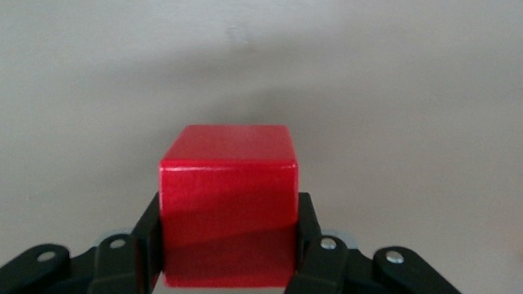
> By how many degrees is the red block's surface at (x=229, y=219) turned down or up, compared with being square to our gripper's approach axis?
4 degrees down
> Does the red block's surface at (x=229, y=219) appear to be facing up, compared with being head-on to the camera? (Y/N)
N
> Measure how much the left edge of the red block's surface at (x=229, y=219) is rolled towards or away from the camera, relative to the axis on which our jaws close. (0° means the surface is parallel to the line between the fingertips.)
0 degrees
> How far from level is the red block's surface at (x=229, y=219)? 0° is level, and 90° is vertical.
3 degrees
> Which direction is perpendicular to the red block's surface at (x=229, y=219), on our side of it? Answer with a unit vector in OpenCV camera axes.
(0.02, 0.34, -0.94)
